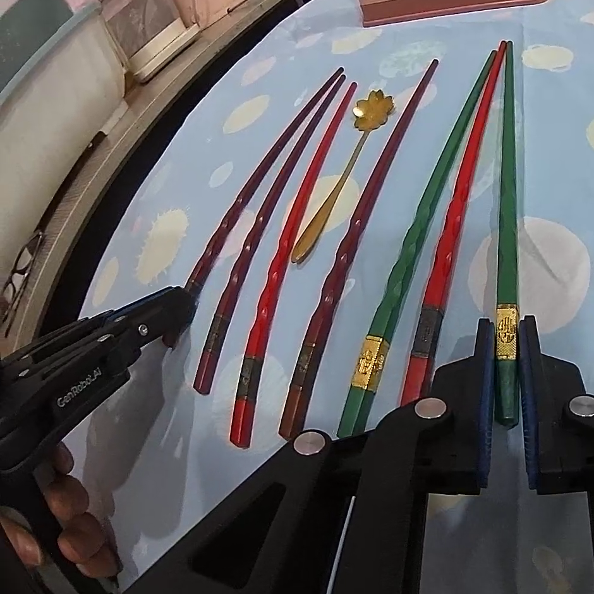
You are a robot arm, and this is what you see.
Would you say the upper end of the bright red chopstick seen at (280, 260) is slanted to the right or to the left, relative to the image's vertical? right
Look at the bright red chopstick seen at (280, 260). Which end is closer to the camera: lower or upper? lower
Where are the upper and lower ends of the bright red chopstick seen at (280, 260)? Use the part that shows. (355, 82) and (238, 446)
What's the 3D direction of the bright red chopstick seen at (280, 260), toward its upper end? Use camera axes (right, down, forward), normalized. [0.26, -0.89, 0.38]
